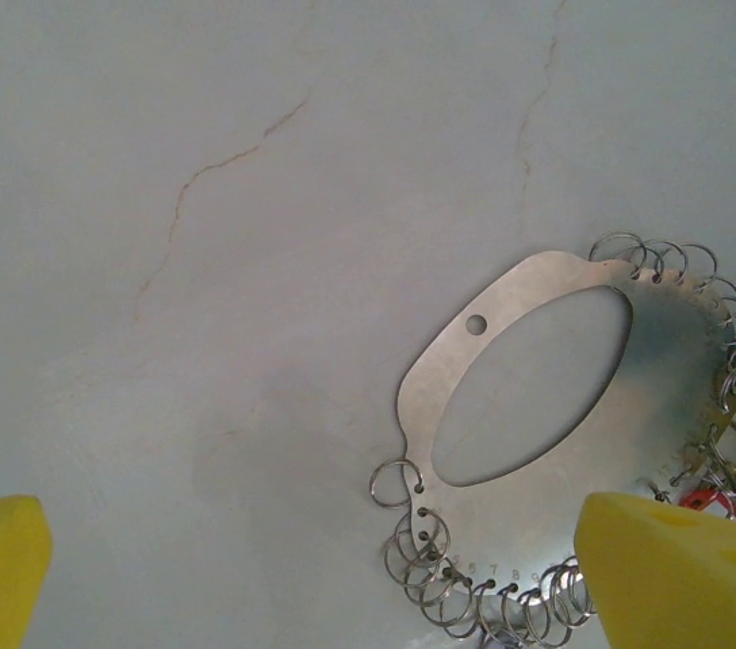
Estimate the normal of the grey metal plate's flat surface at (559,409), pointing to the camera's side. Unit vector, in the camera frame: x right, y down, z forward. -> (0.13, -0.11, -0.98)
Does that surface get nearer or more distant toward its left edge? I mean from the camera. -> nearer
